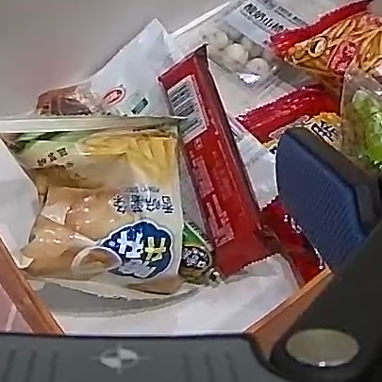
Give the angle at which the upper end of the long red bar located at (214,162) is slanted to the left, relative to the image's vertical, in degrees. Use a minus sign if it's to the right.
16
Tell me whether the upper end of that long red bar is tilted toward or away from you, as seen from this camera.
Away from me
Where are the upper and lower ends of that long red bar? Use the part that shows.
(183,55) and (244,269)
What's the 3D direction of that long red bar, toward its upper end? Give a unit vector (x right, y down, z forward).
x=-0.25, y=-0.93, z=0.25
